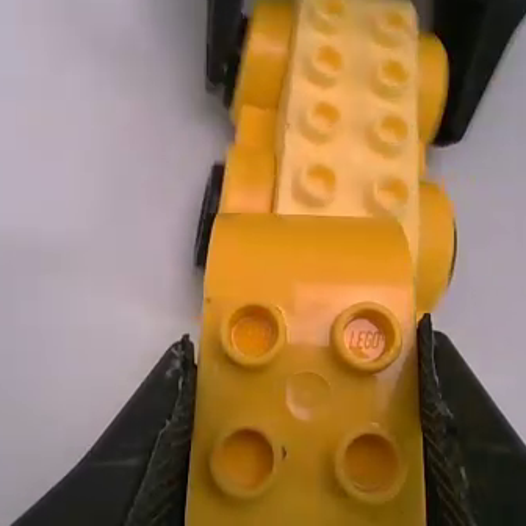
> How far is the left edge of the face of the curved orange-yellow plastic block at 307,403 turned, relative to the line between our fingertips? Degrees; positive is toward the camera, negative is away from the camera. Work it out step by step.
Normal (right, down, forward): x=-0.03, y=-0.21, z=-0.98
Line between the fingertips: x=1.00, y=0.00, z=-0.03
Result: 0
